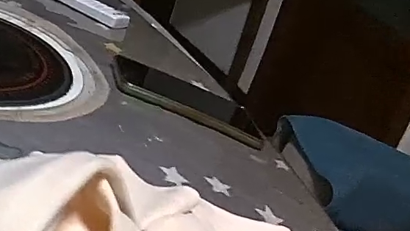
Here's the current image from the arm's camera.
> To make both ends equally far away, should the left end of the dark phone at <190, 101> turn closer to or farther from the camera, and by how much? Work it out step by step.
Ends: left <112, 69>; right <266, 137>
Axis, right to left (right, down, forward): x=-0.87, y=-0.33, z=-0.37
Result: turn it farther from the camera by 20°
